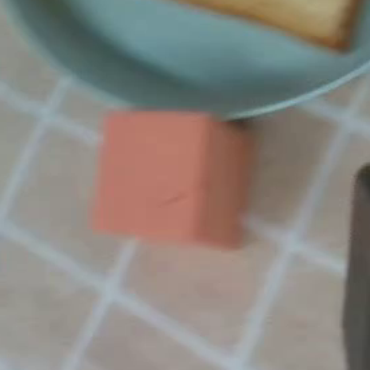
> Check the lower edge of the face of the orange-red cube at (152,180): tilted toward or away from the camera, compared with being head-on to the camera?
toward the camera
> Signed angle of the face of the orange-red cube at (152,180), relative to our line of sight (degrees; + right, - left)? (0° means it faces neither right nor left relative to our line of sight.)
-27
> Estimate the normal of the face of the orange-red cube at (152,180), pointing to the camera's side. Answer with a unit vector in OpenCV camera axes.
x=-0.42, y=-0.13, z=-0.90
